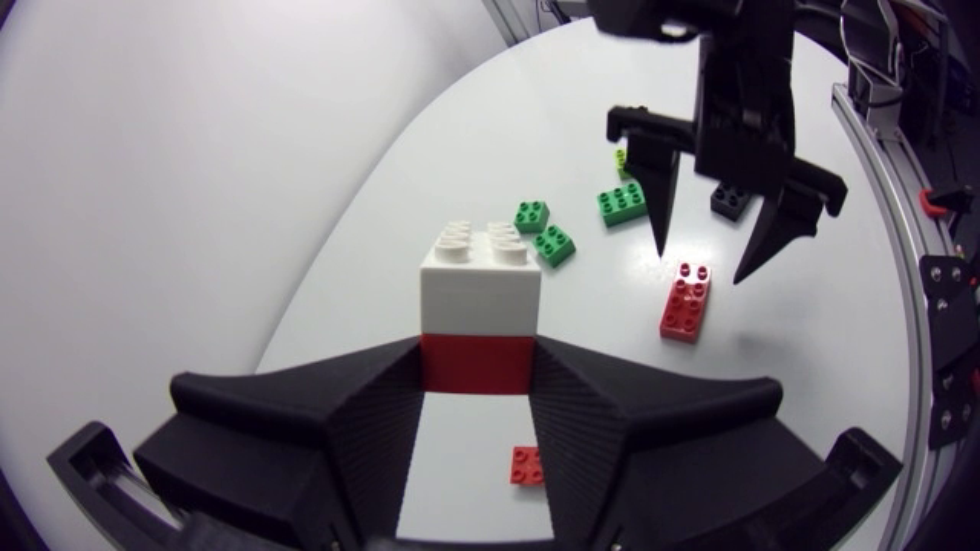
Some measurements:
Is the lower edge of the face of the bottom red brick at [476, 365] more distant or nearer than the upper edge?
more distant
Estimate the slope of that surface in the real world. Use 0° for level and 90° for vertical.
52°
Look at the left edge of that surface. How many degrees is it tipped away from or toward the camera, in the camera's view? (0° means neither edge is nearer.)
toward by 1°
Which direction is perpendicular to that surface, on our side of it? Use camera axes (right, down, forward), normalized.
(0.05, 0.14, -0.99)
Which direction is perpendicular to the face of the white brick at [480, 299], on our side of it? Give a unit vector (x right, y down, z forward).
(0.05, 0.25, -0.97)
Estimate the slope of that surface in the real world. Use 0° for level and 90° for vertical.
57°
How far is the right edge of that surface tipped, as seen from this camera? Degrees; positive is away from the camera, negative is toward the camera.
1
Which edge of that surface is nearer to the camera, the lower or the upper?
upper
